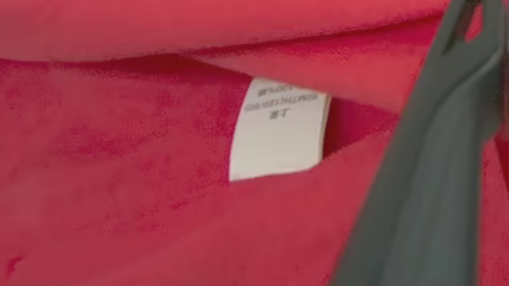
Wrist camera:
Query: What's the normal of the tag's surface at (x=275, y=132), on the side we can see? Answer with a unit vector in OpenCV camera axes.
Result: x=-0.65, y=-0.17, z=-0.74
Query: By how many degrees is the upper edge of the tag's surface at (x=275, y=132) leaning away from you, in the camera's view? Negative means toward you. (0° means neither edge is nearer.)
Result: 13
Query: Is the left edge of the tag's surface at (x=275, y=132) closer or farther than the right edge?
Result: farther
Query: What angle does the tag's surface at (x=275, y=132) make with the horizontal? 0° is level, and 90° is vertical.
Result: 7 degrees
